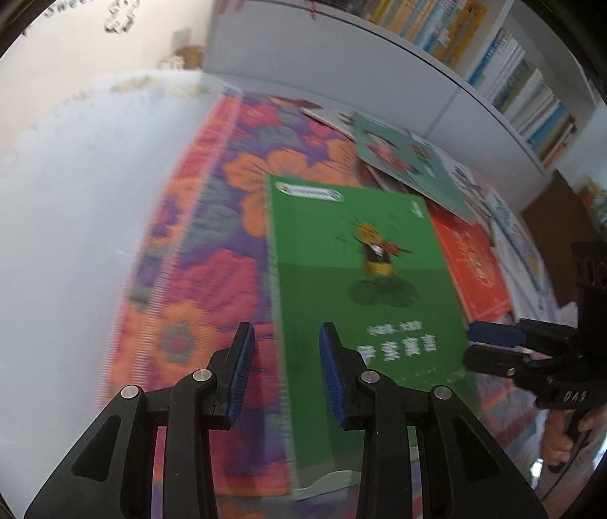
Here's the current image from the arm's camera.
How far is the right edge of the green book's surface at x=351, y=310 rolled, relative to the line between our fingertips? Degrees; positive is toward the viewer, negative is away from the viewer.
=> -13
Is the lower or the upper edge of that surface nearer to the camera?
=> lower
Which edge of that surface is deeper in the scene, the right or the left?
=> right
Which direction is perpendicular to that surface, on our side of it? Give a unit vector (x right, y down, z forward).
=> x=0.30, y=-0.52, z=-0.80
